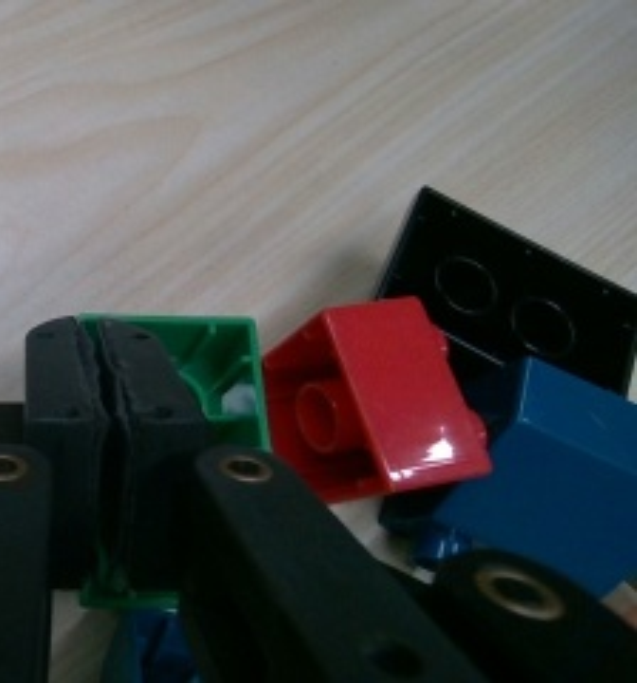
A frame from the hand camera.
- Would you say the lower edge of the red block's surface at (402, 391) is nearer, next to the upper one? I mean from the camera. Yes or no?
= yes
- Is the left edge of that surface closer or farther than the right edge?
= closer
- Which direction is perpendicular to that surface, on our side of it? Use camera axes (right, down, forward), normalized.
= (0.45, -0.36, -0.82)
